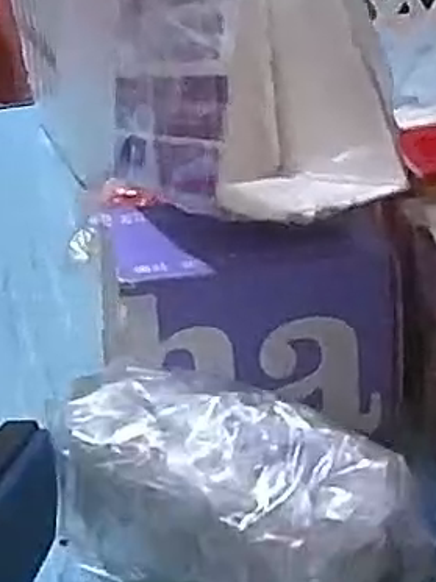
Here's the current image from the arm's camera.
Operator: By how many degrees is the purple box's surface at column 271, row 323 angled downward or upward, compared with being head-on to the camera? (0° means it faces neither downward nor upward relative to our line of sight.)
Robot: 25 degrees downward.
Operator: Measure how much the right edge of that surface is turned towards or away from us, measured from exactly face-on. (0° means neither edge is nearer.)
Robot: 9 degrees away from us.
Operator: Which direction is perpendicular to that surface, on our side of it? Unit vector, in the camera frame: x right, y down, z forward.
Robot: x=0.11, y=0.39, z=-0.92
